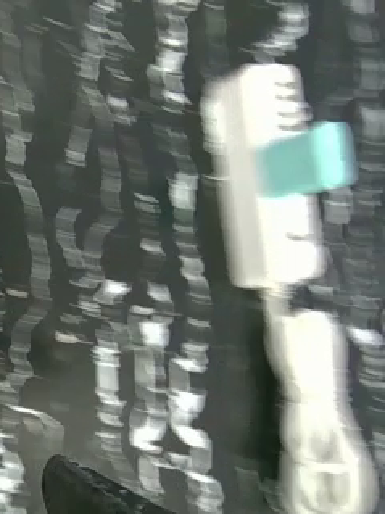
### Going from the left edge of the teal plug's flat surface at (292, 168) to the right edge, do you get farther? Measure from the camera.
no

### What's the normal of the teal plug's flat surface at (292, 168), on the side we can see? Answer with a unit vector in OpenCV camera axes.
x=-0.62, y=0.16, z=-0.77

